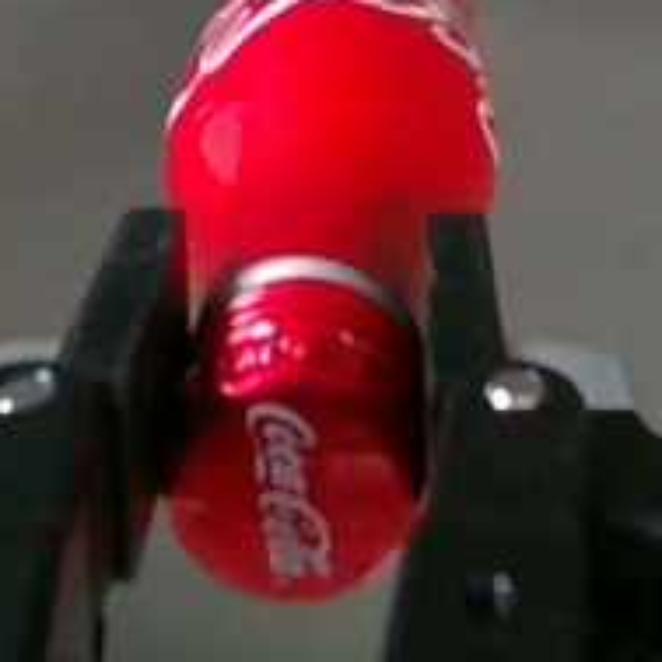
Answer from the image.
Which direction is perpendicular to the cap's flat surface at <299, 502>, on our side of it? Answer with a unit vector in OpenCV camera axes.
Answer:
(-0.11, 0.59, -0.80)
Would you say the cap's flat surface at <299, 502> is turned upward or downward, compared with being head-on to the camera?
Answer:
Downward
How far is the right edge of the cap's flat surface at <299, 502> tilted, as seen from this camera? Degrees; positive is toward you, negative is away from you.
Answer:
10
